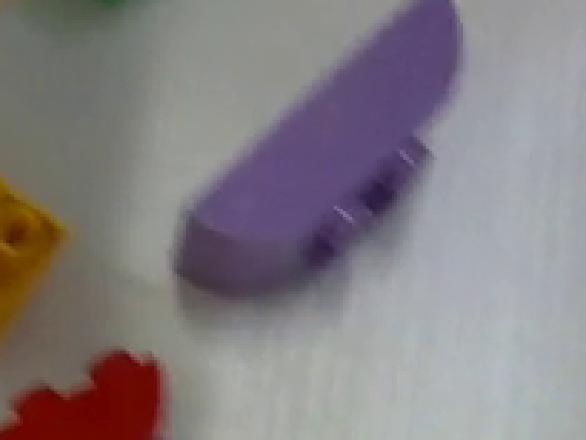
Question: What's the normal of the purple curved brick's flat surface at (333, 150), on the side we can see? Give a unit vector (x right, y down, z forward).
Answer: (0.17, -0.33, -0.93)

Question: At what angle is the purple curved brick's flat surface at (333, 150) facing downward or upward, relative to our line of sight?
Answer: Upward by 23°

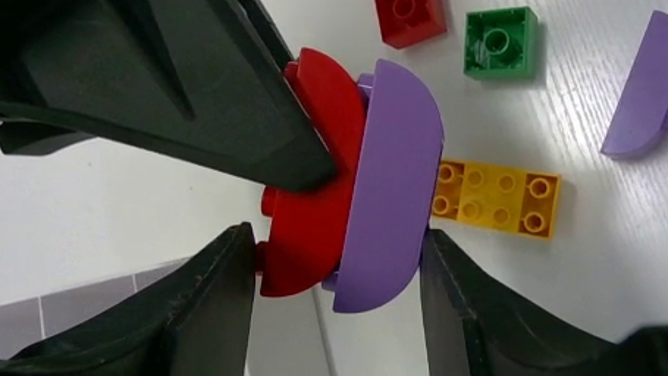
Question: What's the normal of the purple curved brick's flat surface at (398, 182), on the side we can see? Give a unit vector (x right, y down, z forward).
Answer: (-0.04, 0.18, -0.98)

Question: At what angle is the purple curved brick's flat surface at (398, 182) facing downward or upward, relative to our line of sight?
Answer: Downward by 10°

